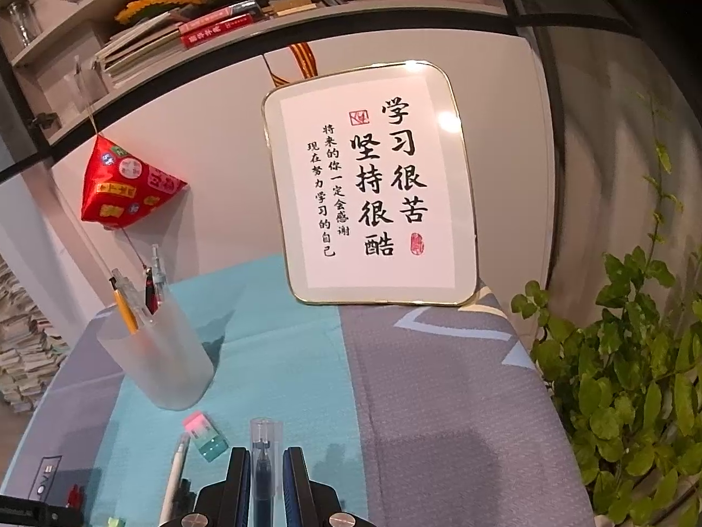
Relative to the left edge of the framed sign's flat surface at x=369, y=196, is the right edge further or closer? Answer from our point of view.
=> Closer.
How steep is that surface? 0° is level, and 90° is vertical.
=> 65°.
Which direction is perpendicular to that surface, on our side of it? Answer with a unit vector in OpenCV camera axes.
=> [-0.25, 0.11, -0.96]
